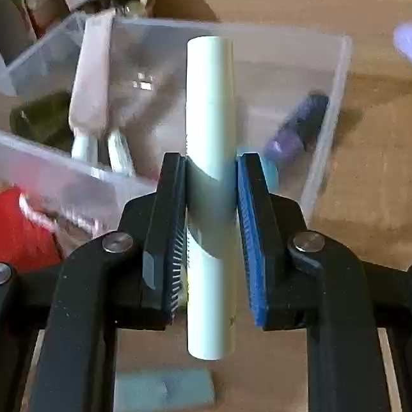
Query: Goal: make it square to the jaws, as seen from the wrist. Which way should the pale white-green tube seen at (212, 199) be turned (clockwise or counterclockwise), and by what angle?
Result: 0°
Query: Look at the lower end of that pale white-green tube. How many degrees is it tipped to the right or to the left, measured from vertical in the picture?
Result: 0°
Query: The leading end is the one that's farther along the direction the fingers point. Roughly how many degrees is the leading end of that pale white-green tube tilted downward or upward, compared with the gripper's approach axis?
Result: Up by 62°
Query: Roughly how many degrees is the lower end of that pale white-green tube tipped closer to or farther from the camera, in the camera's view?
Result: Farther by 7°
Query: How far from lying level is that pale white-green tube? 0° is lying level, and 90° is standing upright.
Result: 41°
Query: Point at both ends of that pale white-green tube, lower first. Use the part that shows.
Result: (211, 360) and (212, 36)
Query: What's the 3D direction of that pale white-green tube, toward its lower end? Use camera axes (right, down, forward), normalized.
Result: [0.00, 0.99, 0.12]
